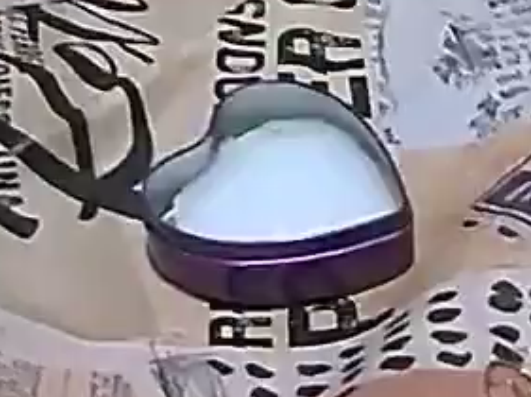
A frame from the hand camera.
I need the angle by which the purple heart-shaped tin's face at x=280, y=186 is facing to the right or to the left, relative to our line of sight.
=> 12 degrees left
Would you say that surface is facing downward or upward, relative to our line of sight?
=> up
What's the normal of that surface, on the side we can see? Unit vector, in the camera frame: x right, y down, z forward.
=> [-0.15, -0.70, -0.69]
